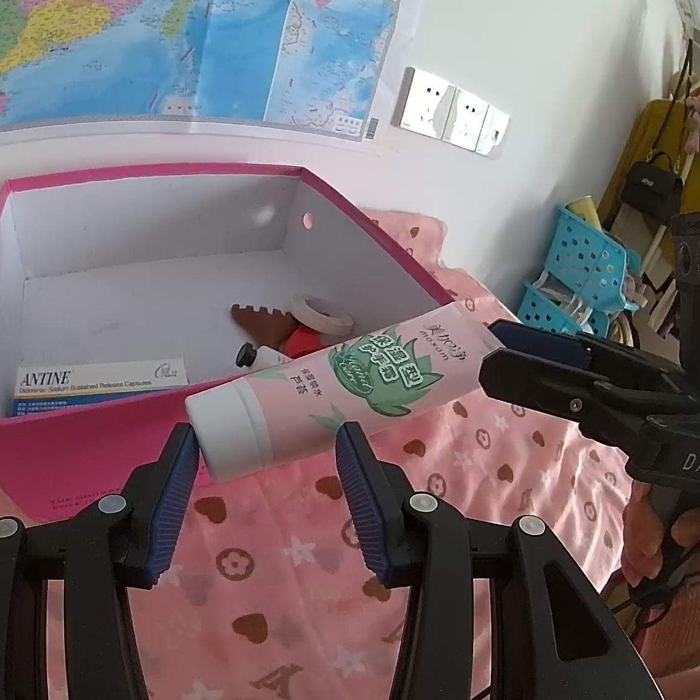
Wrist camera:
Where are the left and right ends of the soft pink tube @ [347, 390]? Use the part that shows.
[197, 446] and [493, 325]
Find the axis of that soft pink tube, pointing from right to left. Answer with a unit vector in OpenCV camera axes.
[-0.81, 0.28, -0.51]
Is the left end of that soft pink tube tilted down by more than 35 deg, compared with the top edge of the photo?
no
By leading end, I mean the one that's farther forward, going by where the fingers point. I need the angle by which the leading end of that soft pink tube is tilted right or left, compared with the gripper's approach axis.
67 deg right
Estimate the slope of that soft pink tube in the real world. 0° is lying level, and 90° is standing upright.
7 deg
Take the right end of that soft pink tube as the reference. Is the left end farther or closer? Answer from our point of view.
closer
